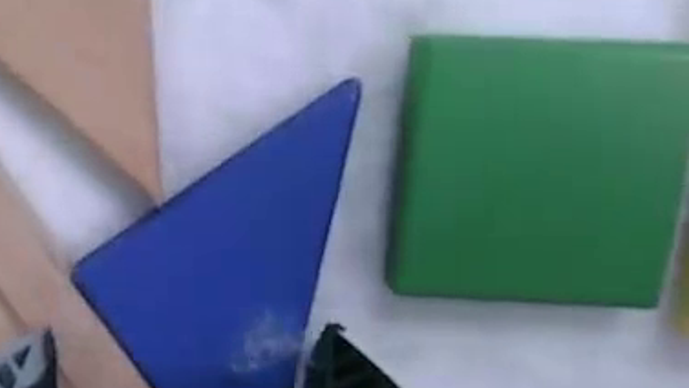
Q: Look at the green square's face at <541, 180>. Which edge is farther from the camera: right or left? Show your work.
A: Normal (right, down, forward): x=0.10, y=0.12, z=-0.99
Result: Right
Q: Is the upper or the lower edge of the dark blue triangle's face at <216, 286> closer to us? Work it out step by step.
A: Normal (right, down, forward): x=0.10, y=0.13, z=-0.99
Result: Upper
